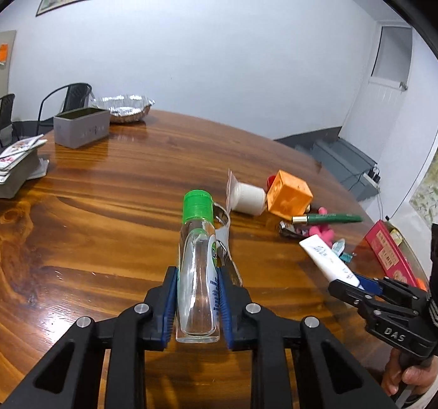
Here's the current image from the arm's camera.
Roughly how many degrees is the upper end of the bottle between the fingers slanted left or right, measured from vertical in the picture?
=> 1° right
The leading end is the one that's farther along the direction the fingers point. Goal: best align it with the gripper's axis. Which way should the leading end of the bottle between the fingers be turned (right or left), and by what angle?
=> Turn it 2° left
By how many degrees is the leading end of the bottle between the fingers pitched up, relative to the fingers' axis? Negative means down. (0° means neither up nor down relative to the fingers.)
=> 36
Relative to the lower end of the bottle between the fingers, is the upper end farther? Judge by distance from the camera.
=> Yes
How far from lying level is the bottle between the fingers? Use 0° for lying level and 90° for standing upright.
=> 9°
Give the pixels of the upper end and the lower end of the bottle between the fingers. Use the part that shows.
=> (200, 190) and (196, 343)
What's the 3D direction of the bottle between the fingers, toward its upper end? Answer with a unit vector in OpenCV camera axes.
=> (-0.05, -0.73, 0.69)
